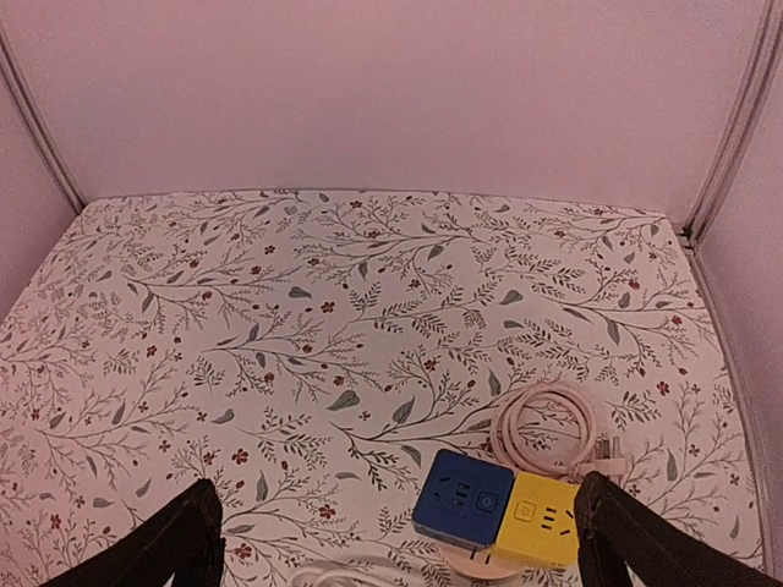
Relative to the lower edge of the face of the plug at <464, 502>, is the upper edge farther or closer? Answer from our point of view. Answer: farther
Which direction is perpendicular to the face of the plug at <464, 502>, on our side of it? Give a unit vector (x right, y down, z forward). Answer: x=-0.10, y=-0.63, z=-0.77
